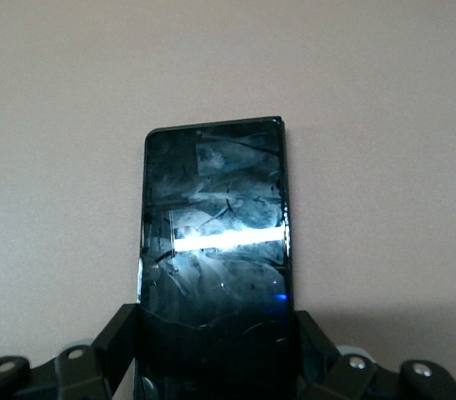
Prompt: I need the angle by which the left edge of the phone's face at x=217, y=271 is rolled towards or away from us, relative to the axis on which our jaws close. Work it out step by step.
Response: Normal (right, down, forward): (-0.16, -0.23, -0.96)
Line between the fingertips: (1.00, -0.01, -0.03)
Result: Away from us by 8 deg.

